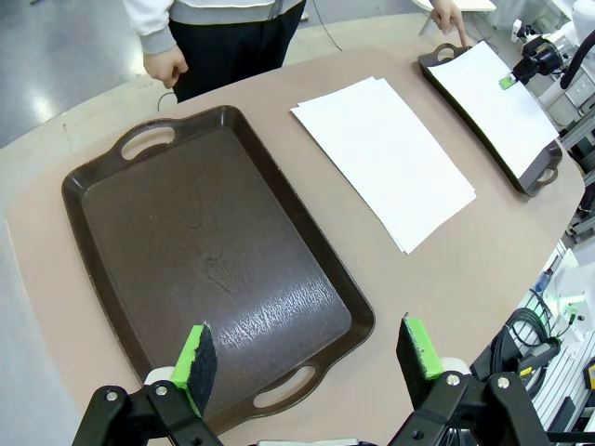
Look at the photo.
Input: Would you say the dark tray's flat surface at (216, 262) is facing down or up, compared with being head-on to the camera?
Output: Up
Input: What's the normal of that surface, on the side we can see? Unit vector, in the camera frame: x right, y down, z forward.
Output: [0.20, -0.37, -0.91]
